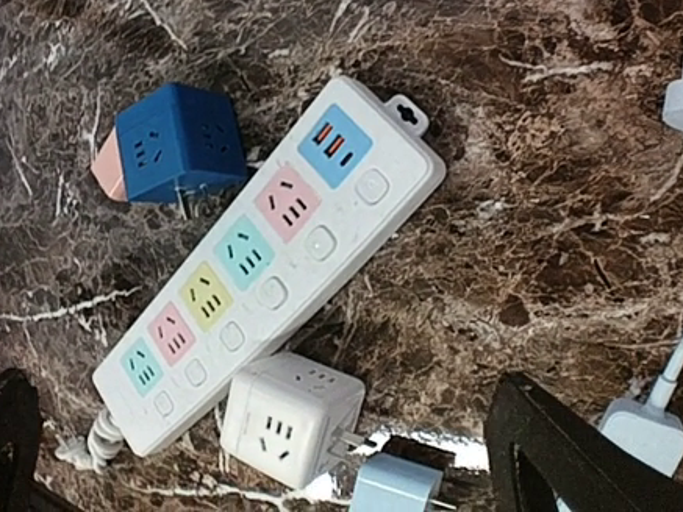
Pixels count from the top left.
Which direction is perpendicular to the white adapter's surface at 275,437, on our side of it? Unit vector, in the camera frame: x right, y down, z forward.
[-0.43, 0.05, -0.90]
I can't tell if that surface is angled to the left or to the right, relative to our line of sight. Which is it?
to the left
